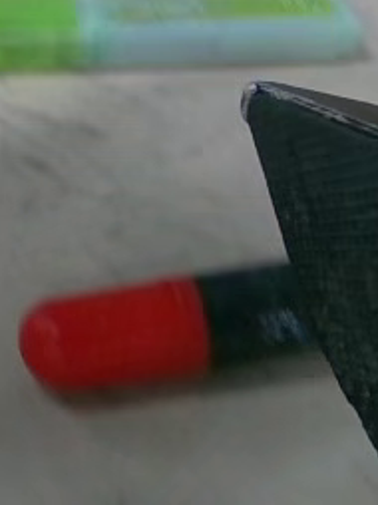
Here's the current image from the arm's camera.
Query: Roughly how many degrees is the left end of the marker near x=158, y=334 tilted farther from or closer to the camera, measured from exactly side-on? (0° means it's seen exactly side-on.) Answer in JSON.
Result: {"direction": "closer", "degrees": 14}
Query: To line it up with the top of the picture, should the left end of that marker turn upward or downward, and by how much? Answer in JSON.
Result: {"turn": "up", "degrees": 10}
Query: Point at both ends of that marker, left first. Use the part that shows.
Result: x=21, y=358 and x=306, y=308
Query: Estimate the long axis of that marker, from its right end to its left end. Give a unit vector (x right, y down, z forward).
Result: (-0.93, 0.21, -0.29)
